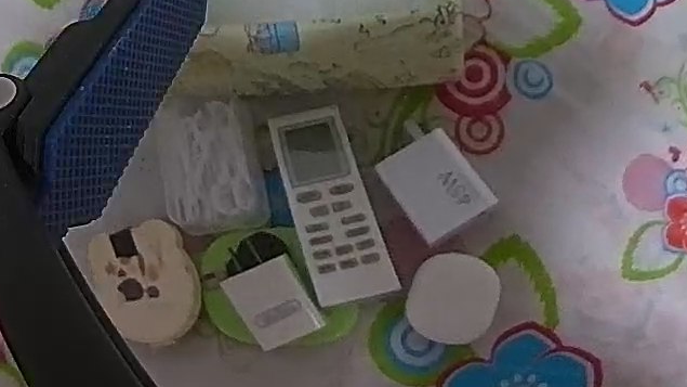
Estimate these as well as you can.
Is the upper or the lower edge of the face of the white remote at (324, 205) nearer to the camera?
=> The lower edge.
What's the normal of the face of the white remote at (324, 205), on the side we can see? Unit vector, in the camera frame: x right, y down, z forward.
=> x=-0.11, y=-0.30, z=-0.95
